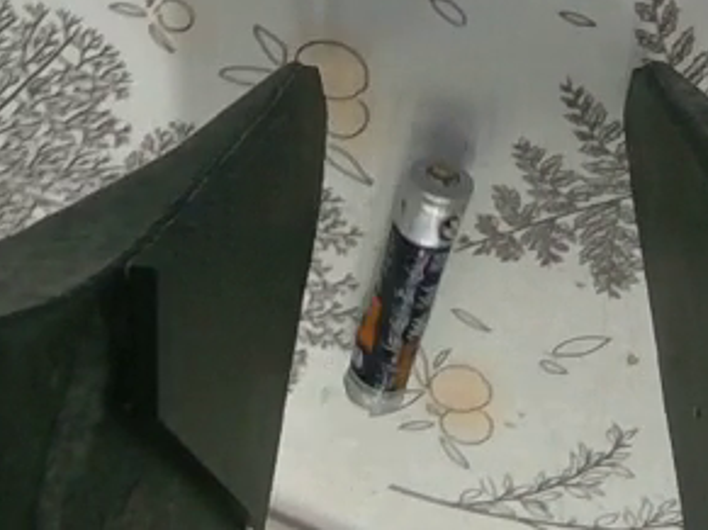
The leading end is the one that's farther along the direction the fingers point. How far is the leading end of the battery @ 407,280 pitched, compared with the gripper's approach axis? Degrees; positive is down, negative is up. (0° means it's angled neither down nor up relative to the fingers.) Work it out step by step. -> Ends: upper 443,160; lower 367,409
Axis, lower to upper (right, down, forward): x=0.24, y=-0.84, z=-0.49
Fingers: x=0.06, y=-0.92, z=0.40
Result: -52
